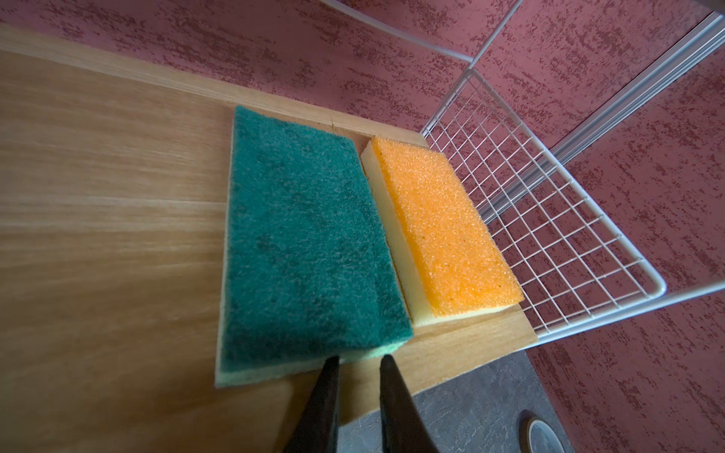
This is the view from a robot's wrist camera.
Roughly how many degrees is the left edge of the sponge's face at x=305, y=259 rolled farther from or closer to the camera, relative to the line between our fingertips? 25 degrees closer
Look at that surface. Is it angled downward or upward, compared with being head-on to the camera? up
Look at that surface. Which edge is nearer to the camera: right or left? left
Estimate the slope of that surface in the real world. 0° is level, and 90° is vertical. 0 degrees
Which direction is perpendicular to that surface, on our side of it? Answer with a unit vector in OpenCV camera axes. [0.44, -0.56, -0.70]
